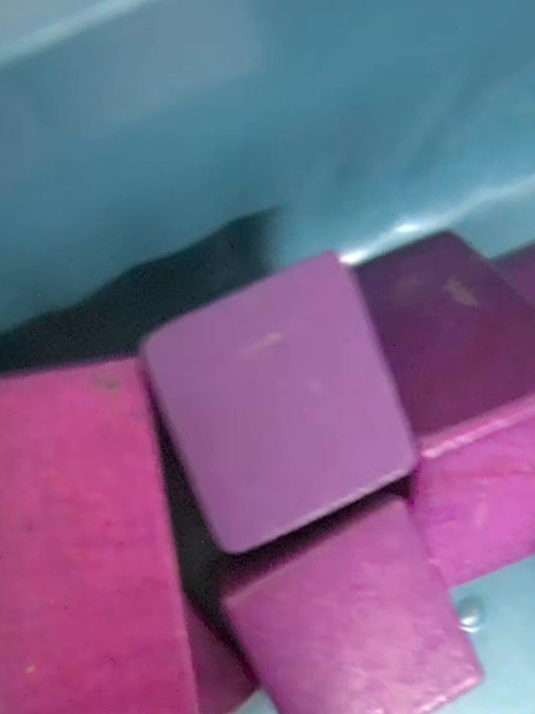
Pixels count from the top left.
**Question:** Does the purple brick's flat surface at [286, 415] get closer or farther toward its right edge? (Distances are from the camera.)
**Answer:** Farther

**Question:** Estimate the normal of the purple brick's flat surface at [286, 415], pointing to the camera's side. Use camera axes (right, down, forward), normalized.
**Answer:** (0.14, -0.18, -0.97)

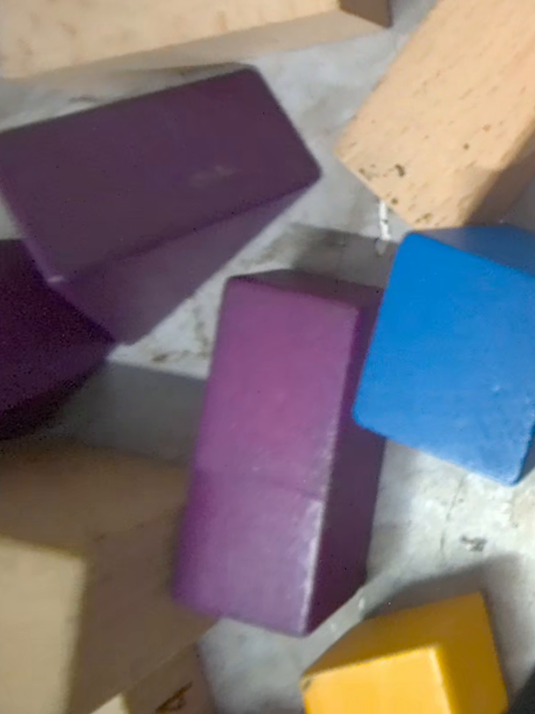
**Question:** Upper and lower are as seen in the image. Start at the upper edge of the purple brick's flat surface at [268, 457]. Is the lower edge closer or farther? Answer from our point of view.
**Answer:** Farther

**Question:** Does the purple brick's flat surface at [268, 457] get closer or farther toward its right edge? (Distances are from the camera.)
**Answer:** Closer

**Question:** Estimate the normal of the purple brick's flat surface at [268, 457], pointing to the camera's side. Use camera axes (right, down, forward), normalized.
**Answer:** (-0.69, 0.17, -0.70)

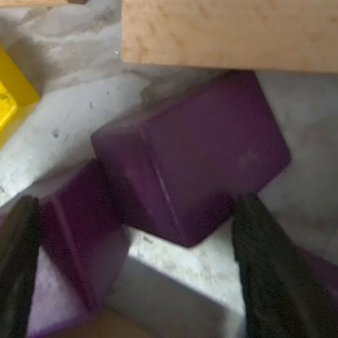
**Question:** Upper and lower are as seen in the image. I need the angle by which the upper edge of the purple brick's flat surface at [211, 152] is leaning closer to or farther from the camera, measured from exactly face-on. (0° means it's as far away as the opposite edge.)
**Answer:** 1° closer

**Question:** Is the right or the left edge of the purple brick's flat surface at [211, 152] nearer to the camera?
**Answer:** Left

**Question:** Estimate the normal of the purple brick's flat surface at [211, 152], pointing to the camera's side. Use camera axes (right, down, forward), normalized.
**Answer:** (0.49, 0.06, -0.87)

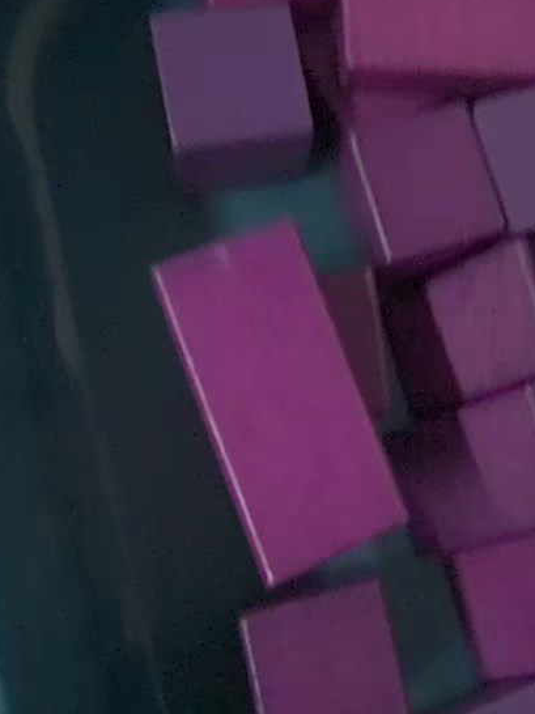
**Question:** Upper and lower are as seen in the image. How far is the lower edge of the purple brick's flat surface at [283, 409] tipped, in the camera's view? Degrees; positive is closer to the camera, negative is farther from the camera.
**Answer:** 5

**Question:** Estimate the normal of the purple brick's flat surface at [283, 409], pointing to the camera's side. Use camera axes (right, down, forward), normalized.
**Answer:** (0.02, -0.14, -0.99)

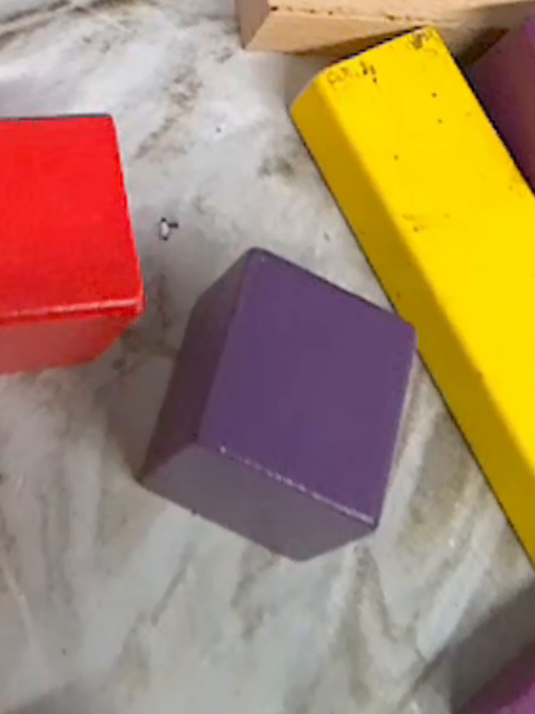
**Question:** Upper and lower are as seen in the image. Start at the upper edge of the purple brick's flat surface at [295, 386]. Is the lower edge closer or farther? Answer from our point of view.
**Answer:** Closer

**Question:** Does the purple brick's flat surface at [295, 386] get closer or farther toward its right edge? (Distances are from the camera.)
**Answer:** Farther

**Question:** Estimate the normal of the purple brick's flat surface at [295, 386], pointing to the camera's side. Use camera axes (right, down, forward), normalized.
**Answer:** (0.42, -0.21, -0.88)

